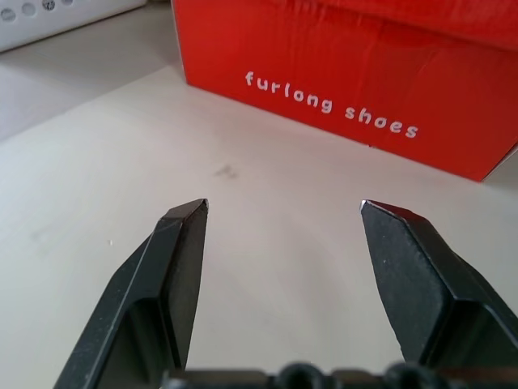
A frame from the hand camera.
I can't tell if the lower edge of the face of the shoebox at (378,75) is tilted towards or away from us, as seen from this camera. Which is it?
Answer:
away
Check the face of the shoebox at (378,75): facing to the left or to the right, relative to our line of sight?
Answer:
left
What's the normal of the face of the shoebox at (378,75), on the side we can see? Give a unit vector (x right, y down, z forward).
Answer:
x=-0.41, y=0.72, z=-0.57
